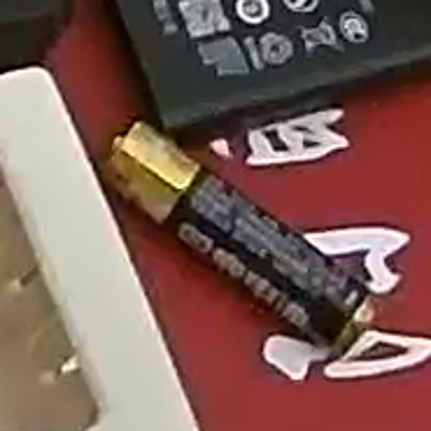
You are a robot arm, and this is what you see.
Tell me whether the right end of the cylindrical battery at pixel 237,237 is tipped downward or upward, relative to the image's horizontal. down
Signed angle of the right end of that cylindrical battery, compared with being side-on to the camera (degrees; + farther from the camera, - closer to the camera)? -1
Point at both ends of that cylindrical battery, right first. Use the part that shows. 362,332 and 111,143
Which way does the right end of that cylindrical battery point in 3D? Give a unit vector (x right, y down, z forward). x=0.80, y=0.59, z=-0.03
